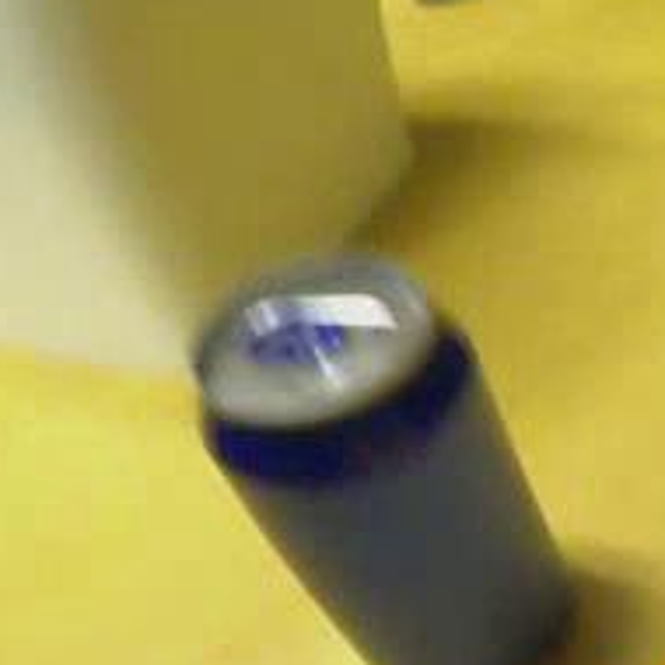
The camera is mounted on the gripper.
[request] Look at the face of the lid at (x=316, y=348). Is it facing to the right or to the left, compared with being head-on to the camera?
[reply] left
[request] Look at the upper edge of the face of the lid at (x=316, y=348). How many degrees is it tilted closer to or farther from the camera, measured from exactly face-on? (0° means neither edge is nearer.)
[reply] farther by 46°
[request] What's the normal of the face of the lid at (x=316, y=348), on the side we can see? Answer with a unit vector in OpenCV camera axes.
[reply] x=-0.32, y=-0.69, z=-0.65
